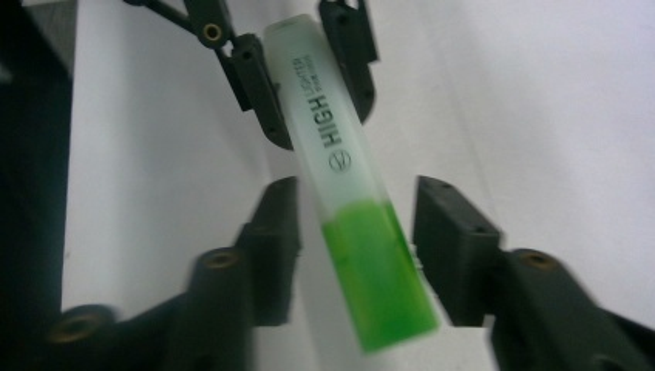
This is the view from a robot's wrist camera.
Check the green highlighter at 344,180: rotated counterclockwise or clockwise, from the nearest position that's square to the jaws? Counterclockwise
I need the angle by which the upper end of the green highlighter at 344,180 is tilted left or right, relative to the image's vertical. 19° left
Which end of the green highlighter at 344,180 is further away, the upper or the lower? Upper
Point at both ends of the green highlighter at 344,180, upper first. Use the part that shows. 287,19 and 401,341
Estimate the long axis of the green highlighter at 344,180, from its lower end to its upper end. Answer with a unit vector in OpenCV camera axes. x=-0.31, y=-0.92, z=0.22
